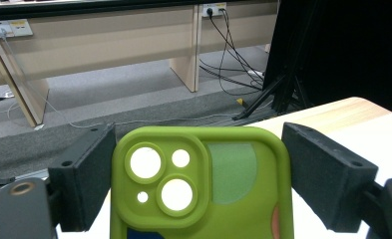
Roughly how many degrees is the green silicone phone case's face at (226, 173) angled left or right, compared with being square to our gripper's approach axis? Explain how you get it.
Normal (right, down, forward): x=0.10, y=-0.07, z=-0.99
Fingers: x=-0.07, y=-0.30, z=0.95
Result: 2 degrees right
